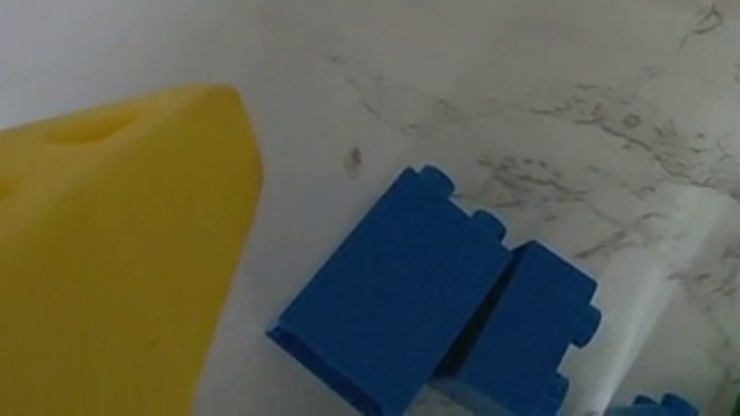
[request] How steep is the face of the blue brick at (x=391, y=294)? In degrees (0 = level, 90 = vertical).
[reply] 1°.
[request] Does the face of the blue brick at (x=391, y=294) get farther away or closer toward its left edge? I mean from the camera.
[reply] Closer.
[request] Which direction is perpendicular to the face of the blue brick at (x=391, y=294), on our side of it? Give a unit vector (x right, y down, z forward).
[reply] (0.16, -0.16, -0.97)
